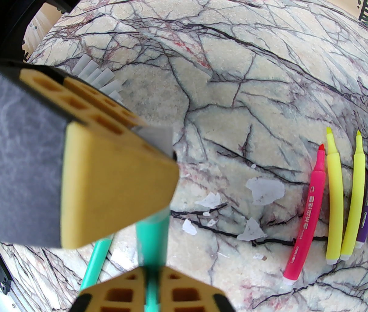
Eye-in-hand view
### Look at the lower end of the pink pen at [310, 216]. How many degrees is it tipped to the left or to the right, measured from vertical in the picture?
Left by 14 degrees

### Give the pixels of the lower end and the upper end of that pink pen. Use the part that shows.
[286, 284] and [321, 144]

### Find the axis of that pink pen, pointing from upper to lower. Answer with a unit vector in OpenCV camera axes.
[-0.27, 0.94, -0.19]

